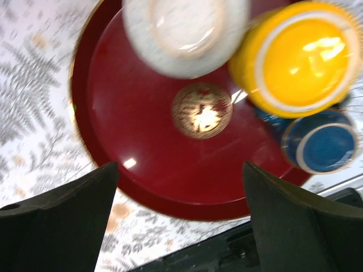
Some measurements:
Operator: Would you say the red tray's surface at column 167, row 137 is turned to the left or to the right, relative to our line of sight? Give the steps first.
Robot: Normal (right, down, forward): (-0.09, 0.40, -0.91)
Result: Left.
